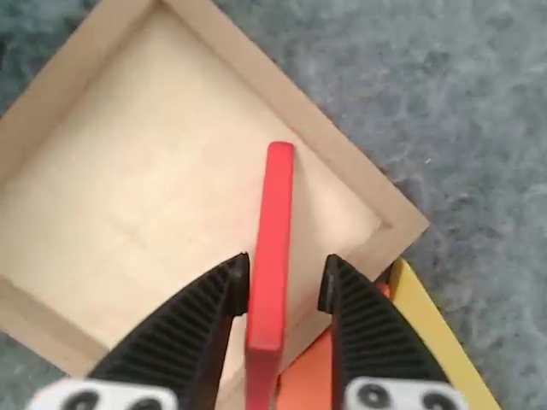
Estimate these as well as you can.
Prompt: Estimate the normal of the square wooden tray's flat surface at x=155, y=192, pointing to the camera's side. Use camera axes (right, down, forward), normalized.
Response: [0.14, 0.15, -0.98]

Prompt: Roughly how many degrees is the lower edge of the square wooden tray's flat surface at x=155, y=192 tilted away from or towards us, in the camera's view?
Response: 7° away.

